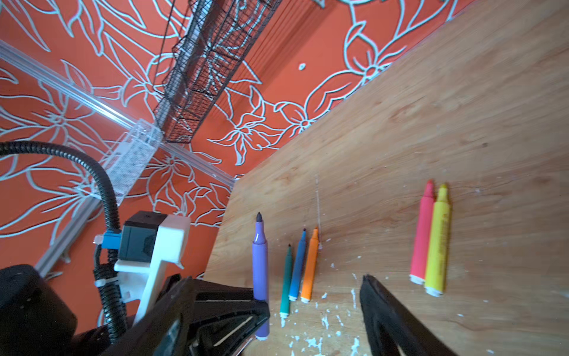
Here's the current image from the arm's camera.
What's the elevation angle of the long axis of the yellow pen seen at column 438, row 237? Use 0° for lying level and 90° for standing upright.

0 degrees

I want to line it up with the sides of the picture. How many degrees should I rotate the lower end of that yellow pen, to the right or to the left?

turn it right by 5 degrees

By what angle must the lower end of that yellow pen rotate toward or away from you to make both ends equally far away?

turn it away from me by 16 degrees

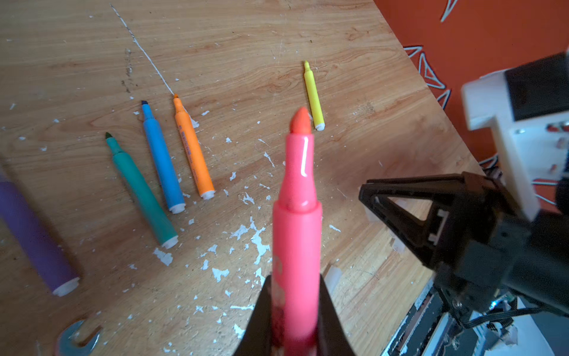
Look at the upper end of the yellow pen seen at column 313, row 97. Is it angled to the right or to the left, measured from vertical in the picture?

left

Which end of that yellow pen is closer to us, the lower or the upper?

lower

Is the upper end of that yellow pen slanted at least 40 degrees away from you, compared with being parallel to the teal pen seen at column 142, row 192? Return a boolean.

false

